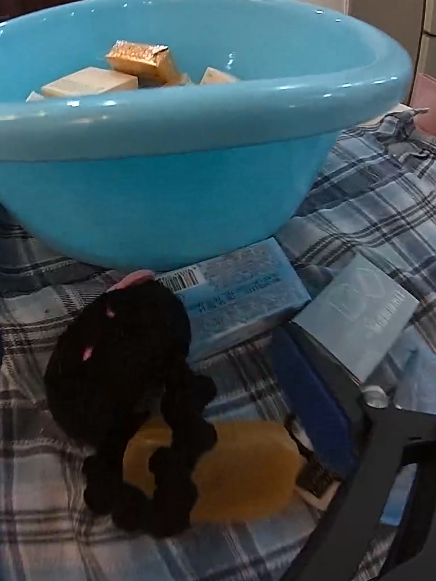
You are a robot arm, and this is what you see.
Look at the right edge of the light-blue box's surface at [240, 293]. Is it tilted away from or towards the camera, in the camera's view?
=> away
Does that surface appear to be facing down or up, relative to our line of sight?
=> up
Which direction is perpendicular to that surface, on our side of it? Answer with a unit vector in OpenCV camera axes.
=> (0.12, -0.49, -0.86)
